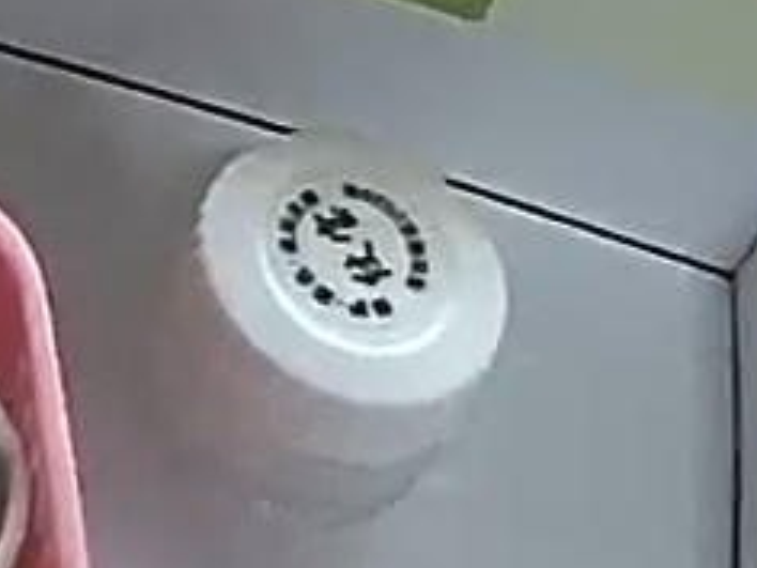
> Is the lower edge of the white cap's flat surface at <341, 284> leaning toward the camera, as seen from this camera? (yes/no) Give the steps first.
Normal (right, down, forward): [0.33, -0.59, -0.74]
Result: Yes
